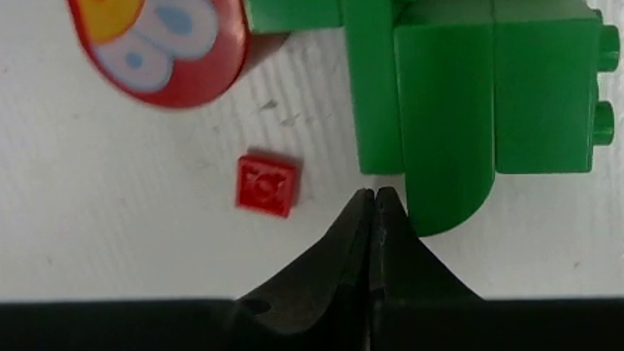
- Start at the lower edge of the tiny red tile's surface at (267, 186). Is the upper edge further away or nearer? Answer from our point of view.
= Nearer.
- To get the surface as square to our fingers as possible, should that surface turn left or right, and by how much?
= Turn it 10° right.
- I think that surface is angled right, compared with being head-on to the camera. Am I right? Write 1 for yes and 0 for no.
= 0
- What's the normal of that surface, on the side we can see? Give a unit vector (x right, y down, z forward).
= x=-0.30, y=0.39, z=-0.87
